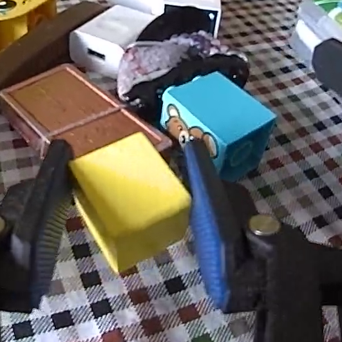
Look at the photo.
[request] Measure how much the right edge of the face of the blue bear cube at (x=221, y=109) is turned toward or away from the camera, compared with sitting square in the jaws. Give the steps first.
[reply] Normal (right, down, forward): x=0.14, y=-0.64, z=-0.75
Line between the fingertips: x=0.99, y=-0.01, z=0.13
Result: Away by 3°.
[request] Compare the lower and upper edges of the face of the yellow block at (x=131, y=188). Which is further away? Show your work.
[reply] Normal (right, down, forward): x=0.05, y=-0.53, z=-0.85
Result: Upper.
